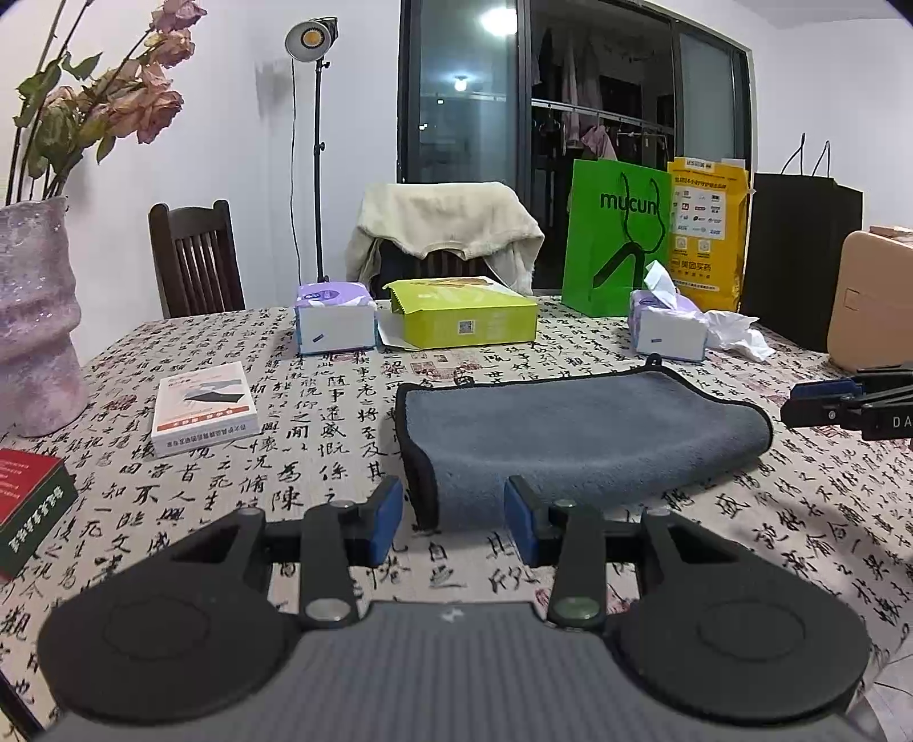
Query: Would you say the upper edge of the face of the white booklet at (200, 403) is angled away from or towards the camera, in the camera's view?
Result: away
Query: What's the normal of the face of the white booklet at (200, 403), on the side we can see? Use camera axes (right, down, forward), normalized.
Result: x=0.03, y=-0.92, z=-0.40
